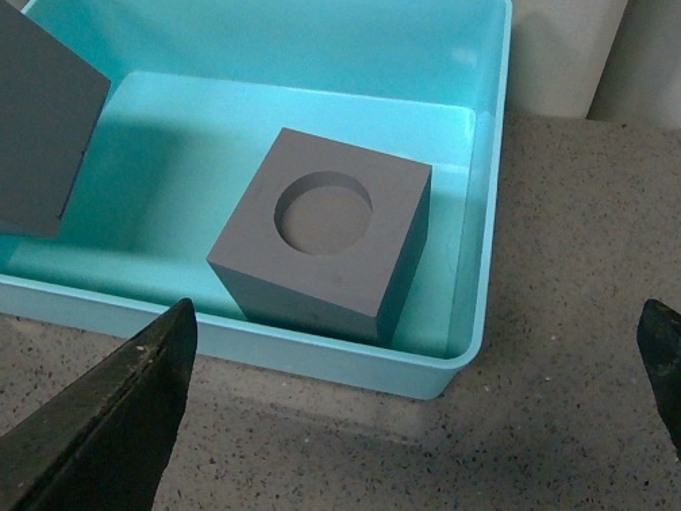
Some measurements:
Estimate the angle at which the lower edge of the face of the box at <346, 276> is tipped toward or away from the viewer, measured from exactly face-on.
26° toward the viewer

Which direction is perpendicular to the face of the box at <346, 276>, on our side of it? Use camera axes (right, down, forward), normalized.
[-0.11, -0.47, -0.88]

